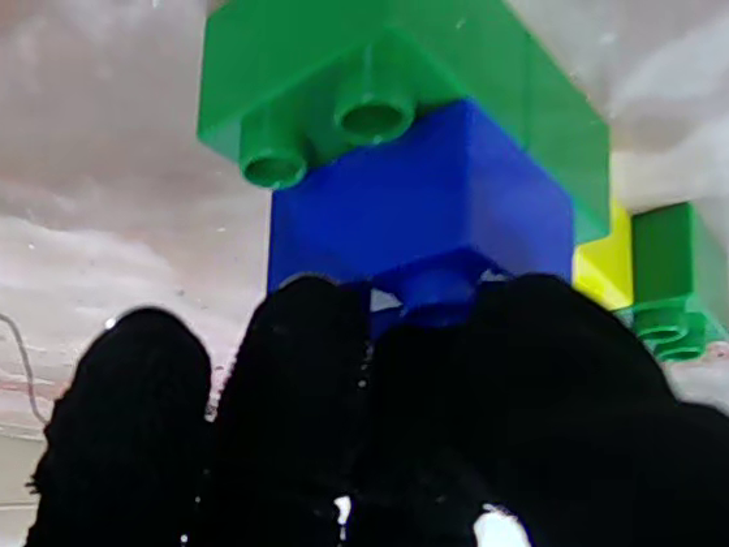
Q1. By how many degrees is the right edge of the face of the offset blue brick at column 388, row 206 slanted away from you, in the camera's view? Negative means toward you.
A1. -29

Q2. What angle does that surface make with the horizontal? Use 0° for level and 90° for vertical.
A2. 87°

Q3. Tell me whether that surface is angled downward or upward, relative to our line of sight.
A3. Up

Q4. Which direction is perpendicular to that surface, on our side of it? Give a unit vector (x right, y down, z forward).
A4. x=-0.47, y=-0.32, z=-0.82

